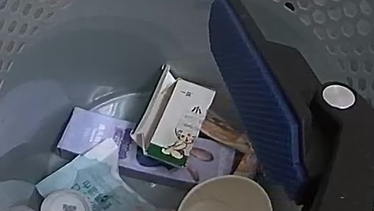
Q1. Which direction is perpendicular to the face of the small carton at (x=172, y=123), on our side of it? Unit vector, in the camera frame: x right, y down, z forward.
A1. x=0.18, y=-0.41, z=-0.89

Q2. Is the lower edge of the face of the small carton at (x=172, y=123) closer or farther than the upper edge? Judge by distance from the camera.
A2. Closer

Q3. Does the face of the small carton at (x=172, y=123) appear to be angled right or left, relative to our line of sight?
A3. Right

